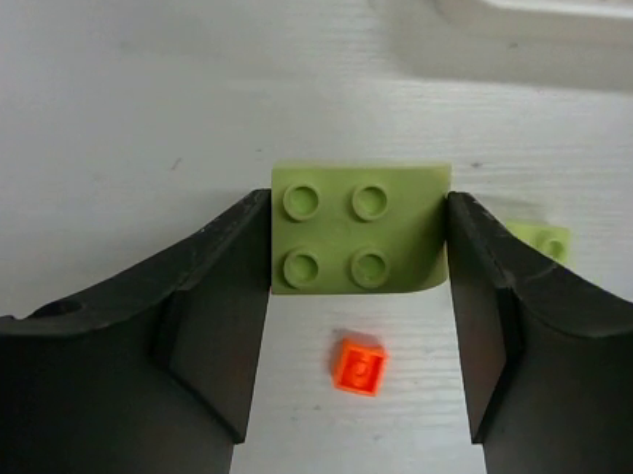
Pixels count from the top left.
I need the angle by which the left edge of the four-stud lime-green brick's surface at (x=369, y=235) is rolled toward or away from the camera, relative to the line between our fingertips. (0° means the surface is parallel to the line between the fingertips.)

Toward the camera by 10°.

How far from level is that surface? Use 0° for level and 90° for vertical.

2°.

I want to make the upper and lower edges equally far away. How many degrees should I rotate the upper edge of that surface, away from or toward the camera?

Turn it away from the camera by 7°.

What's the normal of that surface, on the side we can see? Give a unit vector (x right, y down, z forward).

x=0.03, y=0.12, z=-0.99

